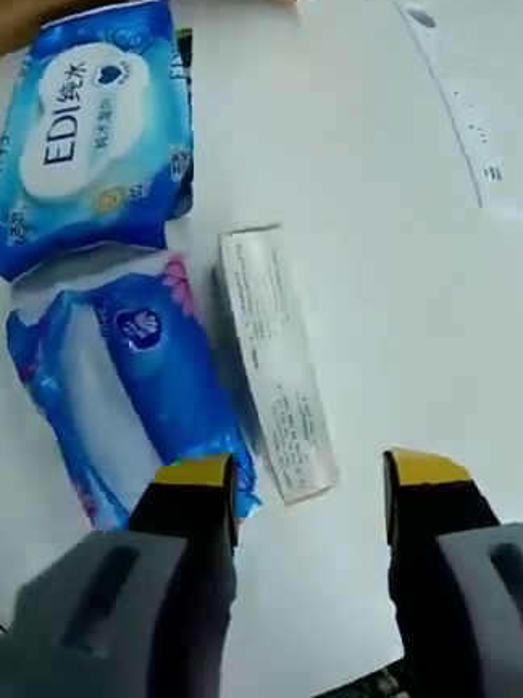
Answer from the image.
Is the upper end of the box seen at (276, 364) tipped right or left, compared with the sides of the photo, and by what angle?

left by 14°

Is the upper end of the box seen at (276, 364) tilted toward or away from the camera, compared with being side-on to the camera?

toward

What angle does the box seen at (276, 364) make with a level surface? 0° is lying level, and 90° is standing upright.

1°

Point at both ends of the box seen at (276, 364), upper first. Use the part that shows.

(246, 229) and (312, 497)

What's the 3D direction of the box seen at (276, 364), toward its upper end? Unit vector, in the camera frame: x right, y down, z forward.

x=-0.23, y=-0.97, z=-0.11

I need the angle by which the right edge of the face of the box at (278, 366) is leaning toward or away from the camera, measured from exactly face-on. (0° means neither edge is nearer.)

away by 19°

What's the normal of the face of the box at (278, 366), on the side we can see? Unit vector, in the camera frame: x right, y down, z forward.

x=0.27, y=0.05, z=-0.96

